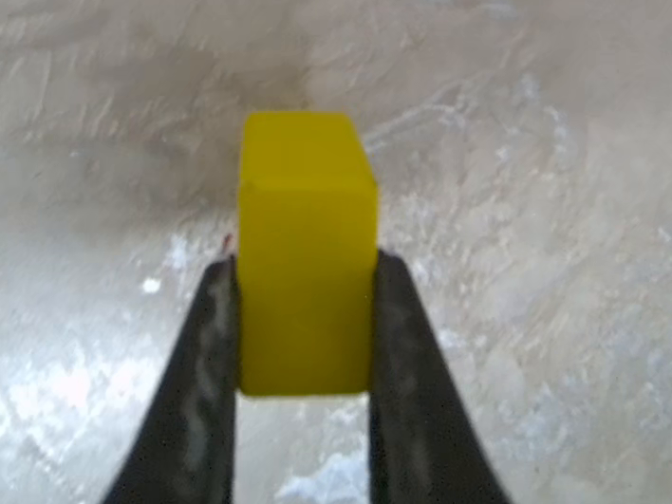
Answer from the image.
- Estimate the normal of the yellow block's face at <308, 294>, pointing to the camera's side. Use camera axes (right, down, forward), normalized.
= (0.09, 0.35, -0.93)
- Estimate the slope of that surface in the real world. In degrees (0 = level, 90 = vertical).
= 9°
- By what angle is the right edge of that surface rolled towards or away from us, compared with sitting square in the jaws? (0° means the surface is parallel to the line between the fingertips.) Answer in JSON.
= {"direction": "away", "degrees": 2}
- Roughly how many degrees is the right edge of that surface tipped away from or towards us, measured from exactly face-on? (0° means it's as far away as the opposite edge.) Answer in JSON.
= {"direction": "away", "degrees": 3}
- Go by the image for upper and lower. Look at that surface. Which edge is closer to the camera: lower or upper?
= the upper edge
